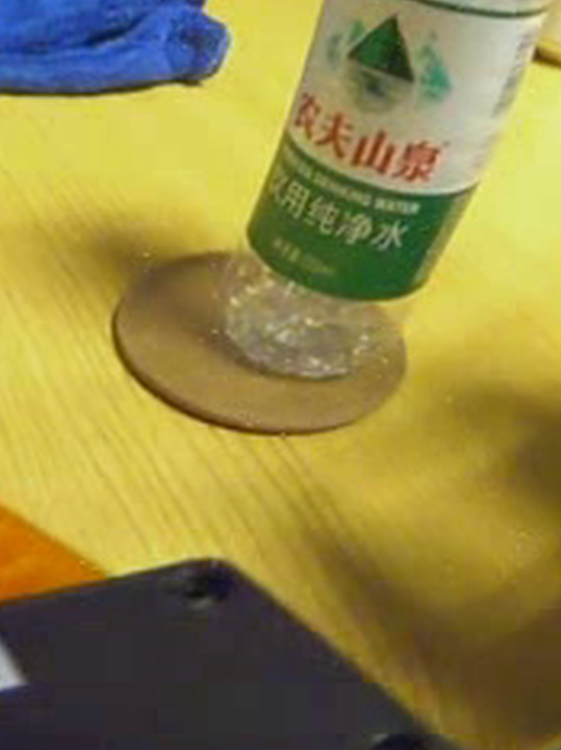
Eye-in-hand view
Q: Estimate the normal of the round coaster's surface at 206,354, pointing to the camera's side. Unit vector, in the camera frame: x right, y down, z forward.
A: x=0.31, y=-0.73, z=-0.61
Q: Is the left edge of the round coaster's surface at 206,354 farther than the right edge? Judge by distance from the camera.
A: Nope
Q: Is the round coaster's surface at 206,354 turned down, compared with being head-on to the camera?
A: Nope
